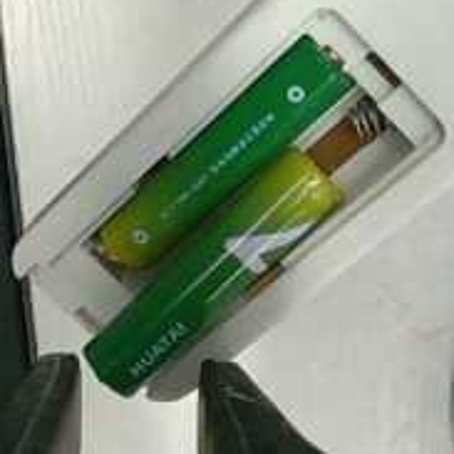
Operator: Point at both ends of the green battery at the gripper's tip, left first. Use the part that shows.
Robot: [111, 261] and [332, 57]
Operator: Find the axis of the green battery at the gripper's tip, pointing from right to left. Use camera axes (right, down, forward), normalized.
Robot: (-0.70, 0.62, 0.35)
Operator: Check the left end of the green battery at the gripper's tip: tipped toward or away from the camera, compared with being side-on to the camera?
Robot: away from the camera
